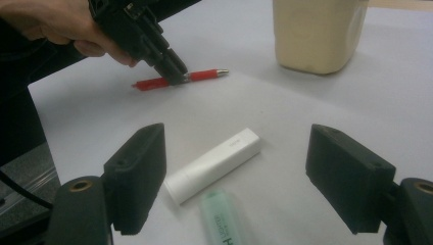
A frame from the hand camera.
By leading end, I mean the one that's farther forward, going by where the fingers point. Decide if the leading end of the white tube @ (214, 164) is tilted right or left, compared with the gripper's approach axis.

right

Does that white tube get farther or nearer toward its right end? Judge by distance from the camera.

farther

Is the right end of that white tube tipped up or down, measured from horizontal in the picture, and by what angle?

up by 33°

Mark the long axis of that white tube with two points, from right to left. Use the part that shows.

(257, 136) and (170, 193)

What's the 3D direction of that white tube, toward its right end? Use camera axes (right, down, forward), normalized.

x=0.82, y=-0.49, z=0.29

